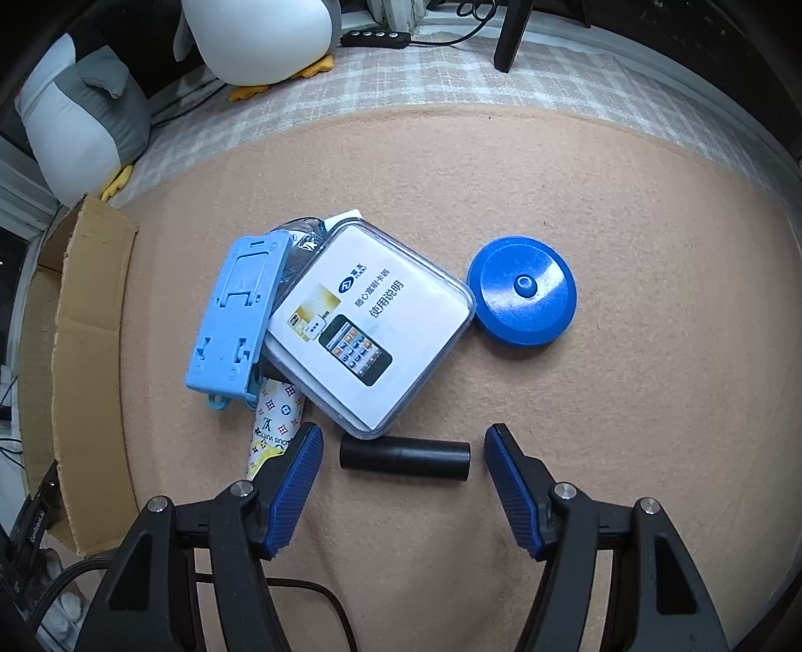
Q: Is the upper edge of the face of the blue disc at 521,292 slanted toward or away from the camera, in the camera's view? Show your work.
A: Normal (right, down, forward): x=-0.11, y=-0.20, z=-0.97
Result: Away
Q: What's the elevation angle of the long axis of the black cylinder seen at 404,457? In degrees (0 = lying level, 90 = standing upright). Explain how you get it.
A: Ends: right 470,460; left 339,452
Axis, left to right (right, down, forward): x=0.99, y=0.01, z=-0.13
Up: x=-0.12, y=-0.22, z=-0.97
Result: 0°
